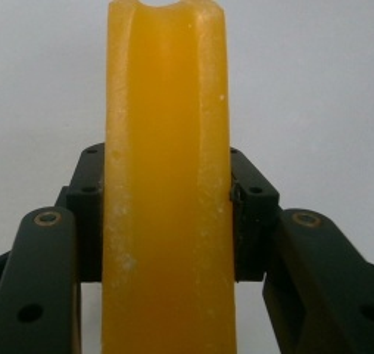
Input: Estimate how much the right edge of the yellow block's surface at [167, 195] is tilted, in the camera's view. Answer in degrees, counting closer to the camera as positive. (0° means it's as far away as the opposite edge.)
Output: -7
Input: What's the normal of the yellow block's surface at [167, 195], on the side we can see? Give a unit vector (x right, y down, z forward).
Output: [0.17, -0.17, -0.97]
